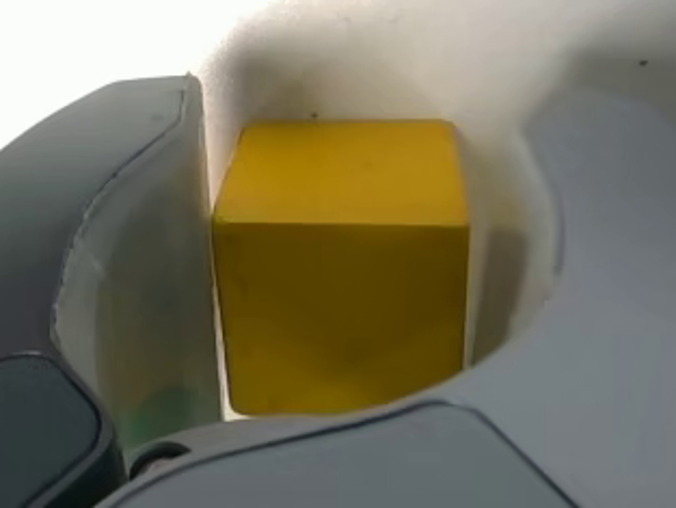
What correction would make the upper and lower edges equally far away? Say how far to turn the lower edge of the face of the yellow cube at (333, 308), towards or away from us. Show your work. Normal (right, down, forward): [-0.04, 0.43, -0.90]
Result: turn it 29 degrees towards us
